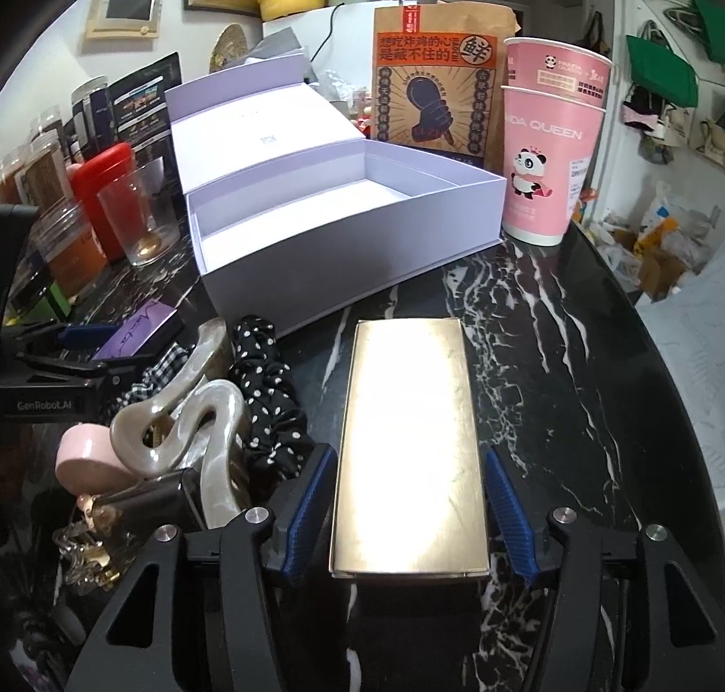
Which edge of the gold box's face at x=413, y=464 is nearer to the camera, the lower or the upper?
Lower.
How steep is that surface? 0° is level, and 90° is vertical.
2°.
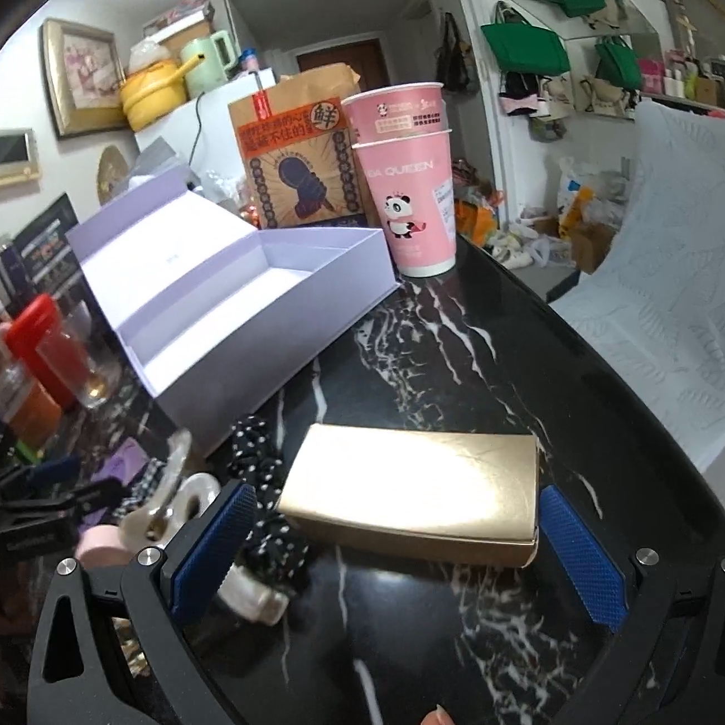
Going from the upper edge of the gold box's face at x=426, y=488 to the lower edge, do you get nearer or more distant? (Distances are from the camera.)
Nearer.
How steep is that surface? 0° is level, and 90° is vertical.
2°.
